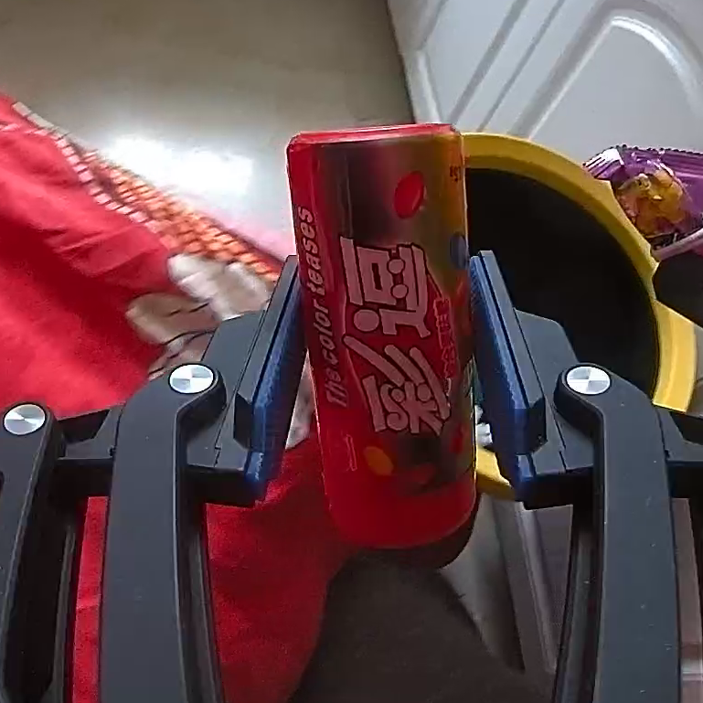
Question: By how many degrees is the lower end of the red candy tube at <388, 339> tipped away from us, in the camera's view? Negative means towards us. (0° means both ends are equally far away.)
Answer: 26

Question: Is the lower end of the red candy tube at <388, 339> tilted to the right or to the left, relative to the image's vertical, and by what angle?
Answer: right by 5°

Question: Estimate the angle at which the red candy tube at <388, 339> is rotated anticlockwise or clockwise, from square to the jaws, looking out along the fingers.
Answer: anticlockwise by 6°

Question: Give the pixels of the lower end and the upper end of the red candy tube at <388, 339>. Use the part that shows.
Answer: <409, 548> and <369, 127>

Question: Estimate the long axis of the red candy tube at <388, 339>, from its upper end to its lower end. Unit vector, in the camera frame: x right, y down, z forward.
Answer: x=0.10, y=0.91, z=0.39

